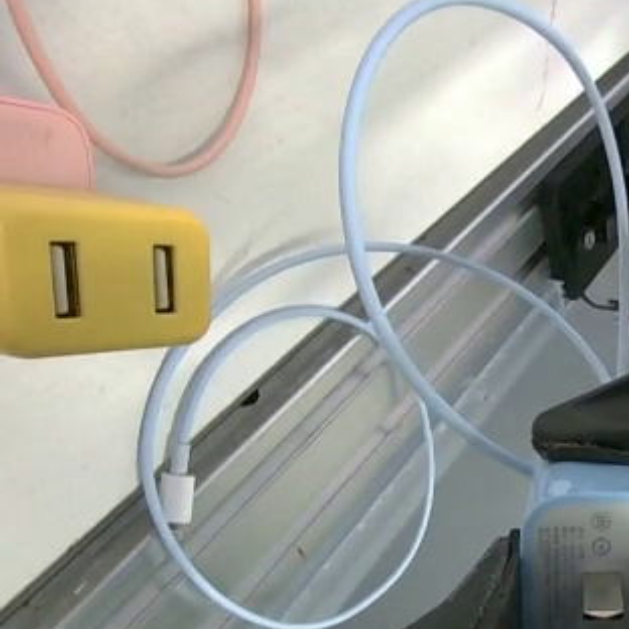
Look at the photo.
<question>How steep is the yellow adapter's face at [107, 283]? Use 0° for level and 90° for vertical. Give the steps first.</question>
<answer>Normal (right, down, forward): (0.71, 0.13, -0.69)
Up: (0.72, 0.11, -0.69)
Result: 1 deg</answer>
